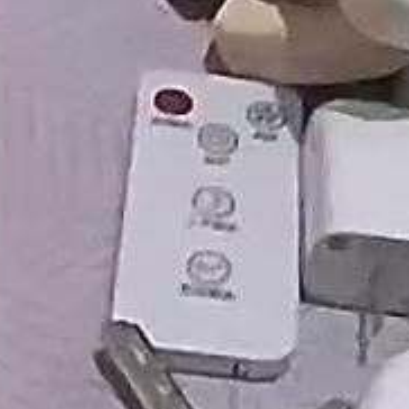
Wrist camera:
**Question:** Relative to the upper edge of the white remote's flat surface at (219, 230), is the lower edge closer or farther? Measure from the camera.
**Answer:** closer

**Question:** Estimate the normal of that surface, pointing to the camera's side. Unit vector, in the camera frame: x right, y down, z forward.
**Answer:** (0.13, -0.69, -0.72)

